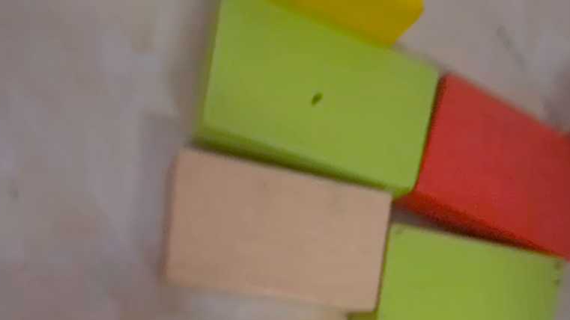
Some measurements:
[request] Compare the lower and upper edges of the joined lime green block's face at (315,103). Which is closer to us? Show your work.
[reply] Normal (right, down, forward): x=0.37, y=-0.27, z=-0.89
Result: The lower edge.
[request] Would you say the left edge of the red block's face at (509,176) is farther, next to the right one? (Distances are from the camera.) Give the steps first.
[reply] Normal (right, down, forward): x=0.38, y=-0.27, z=-0.89
Result: No.
